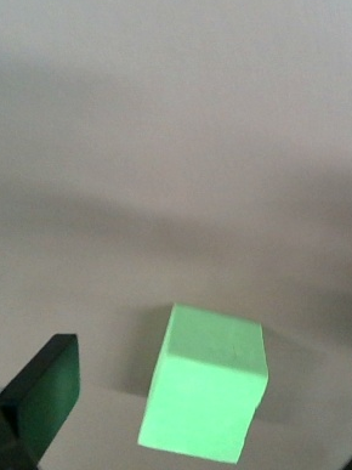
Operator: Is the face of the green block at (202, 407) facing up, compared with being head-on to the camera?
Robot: Nope
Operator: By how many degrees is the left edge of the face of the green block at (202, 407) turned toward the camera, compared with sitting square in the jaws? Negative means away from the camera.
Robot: 1
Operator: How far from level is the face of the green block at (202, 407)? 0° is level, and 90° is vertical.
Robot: 2 degrees
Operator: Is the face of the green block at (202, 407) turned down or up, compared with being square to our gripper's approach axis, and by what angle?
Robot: Down by 10 degrees
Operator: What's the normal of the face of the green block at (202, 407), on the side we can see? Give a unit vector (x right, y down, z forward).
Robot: (-0.13, 0.36, -0.92)
